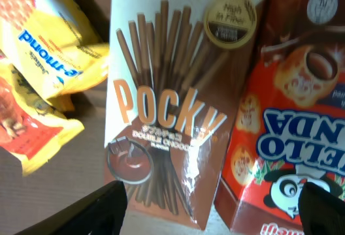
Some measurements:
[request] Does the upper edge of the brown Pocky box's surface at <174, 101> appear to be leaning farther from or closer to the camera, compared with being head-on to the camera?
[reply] closer
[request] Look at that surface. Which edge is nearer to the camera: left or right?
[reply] right
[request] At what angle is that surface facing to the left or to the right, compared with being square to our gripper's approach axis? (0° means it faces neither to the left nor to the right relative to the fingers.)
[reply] 7° left
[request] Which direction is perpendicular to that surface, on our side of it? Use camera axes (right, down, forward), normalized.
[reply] (-0.28, 0.27, -0.92)
